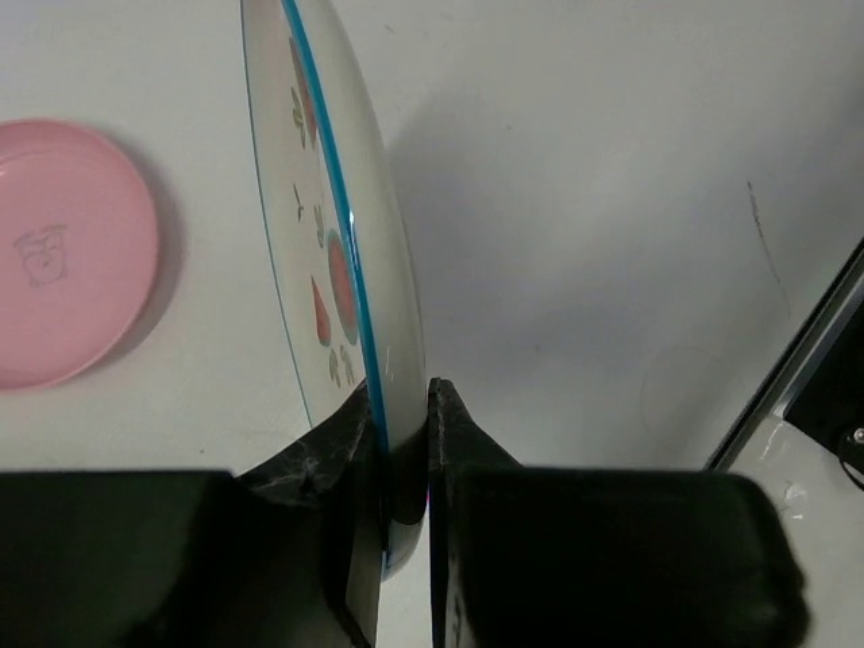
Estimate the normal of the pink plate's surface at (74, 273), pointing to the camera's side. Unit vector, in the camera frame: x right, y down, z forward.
[-0.04, -0.12, -0.99]
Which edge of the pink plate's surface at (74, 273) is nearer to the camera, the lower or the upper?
lower
